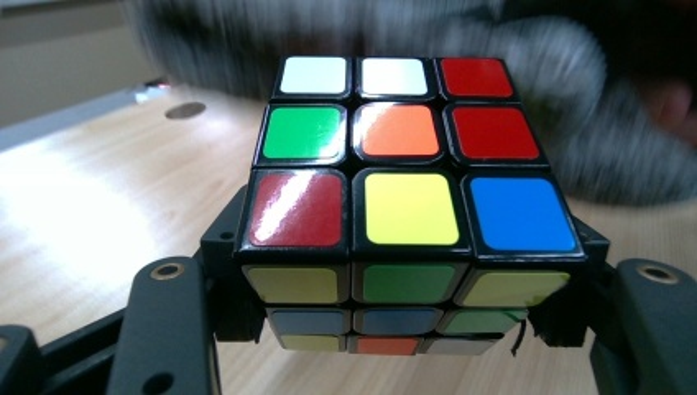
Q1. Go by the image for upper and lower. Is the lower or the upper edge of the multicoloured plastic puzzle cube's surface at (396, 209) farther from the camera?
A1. The upper edge

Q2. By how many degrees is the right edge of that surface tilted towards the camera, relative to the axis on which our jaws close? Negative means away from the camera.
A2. 0

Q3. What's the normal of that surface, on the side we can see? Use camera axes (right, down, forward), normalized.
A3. [0.01, -0.54, -0.84]

